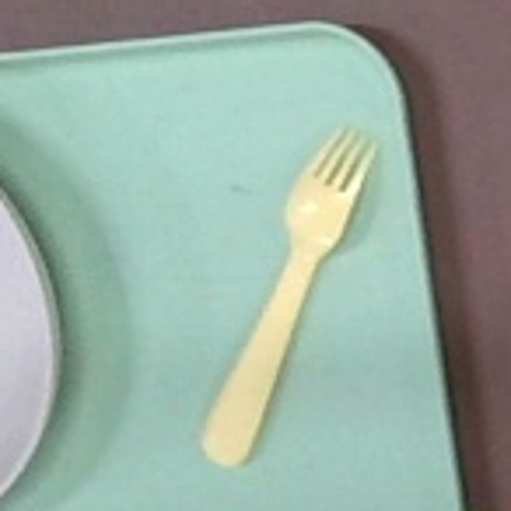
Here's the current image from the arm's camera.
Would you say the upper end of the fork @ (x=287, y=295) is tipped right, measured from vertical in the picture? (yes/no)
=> yes
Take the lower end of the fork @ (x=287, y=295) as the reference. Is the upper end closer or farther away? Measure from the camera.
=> closer
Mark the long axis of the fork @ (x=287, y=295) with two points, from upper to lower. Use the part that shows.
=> (x=352, y=130) and (x=221, y=464)
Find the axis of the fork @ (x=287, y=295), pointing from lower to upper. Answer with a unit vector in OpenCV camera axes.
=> (0.32, -0.87, -0.37)
